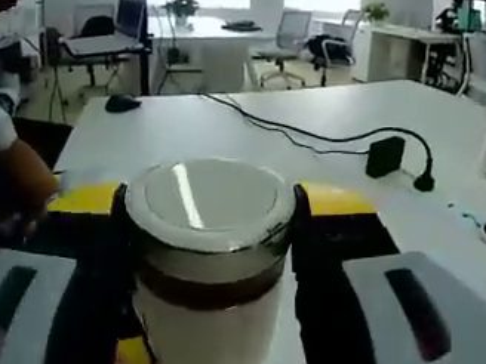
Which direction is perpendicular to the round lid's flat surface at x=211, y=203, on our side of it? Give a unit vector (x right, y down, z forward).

[0.07, -0.79, -0.61]

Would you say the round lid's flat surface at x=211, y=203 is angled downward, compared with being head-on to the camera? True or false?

false

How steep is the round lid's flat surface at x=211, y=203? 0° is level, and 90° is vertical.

4 degrees

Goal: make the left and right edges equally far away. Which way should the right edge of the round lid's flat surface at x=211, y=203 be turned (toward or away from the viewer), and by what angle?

turn it toward the viewer by 2 degrees

